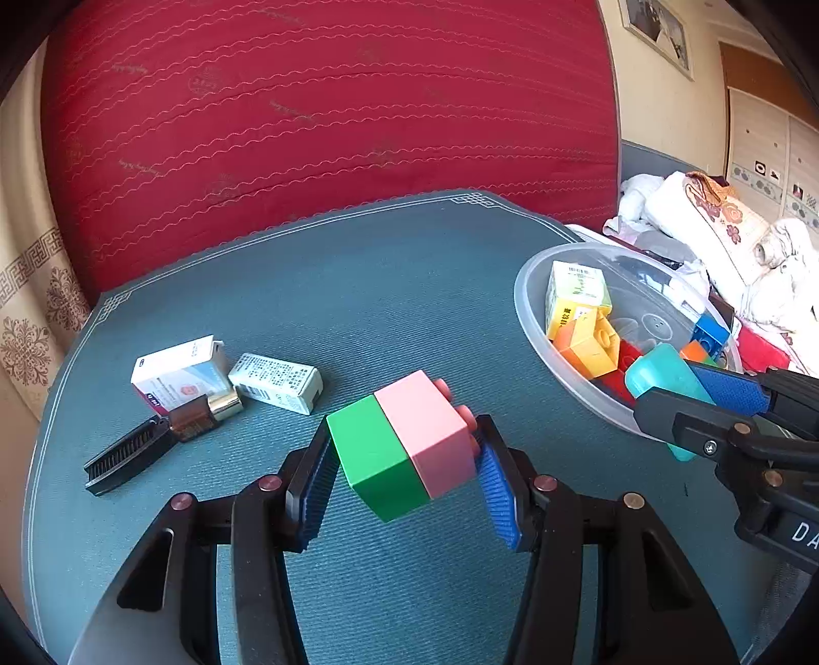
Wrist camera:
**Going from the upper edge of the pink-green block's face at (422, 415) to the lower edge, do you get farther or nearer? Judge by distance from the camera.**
Nearer

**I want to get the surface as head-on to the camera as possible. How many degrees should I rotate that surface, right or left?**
Turn it 12 degrees right

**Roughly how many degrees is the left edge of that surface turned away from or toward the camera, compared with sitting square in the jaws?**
13 degrees away from the camera

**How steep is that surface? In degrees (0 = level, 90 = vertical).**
10 degrees

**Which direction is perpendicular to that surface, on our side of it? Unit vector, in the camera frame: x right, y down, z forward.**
x=-0.19, y=-0.79, z=-0.59

